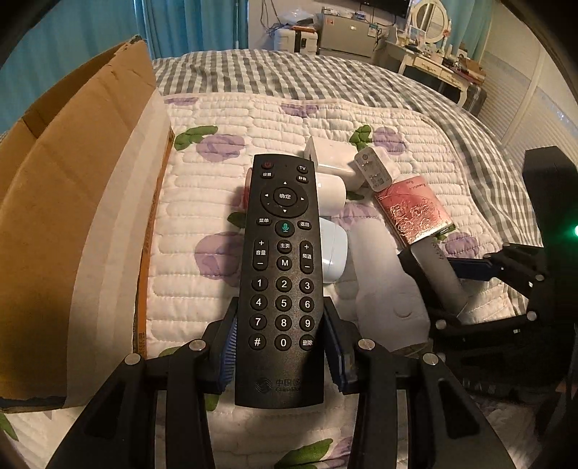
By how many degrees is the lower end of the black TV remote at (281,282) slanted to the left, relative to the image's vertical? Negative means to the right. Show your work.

Ends: lower (277,409); upper (284,153)
Result: 1

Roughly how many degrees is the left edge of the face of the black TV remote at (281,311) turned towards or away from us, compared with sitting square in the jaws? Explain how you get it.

Normal (right, down, forward): [0.17, -0.46, -0.87]
Line between the fingertips: [1.00, 0.01, 0.05]
Result: 7° towards us.

